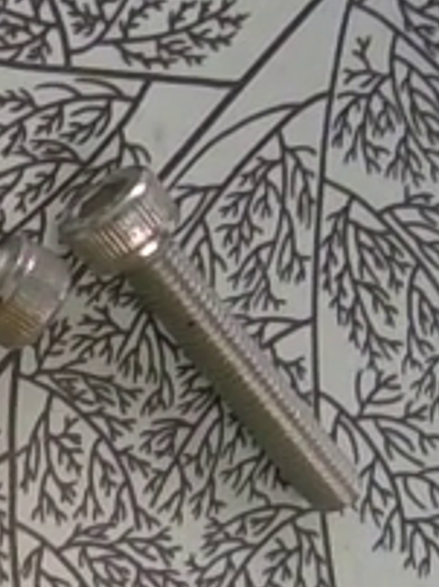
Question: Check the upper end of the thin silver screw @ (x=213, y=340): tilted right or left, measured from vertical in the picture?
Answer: left

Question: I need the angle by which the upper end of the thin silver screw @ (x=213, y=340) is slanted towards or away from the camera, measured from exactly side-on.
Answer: towards the camera by 32°

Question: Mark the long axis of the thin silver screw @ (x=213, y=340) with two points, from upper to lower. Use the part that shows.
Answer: (x=89, y=187) and (x=347, y=507)

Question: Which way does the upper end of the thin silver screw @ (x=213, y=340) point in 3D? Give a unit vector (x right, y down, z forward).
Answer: (-0.51, -0.71, -0.49)

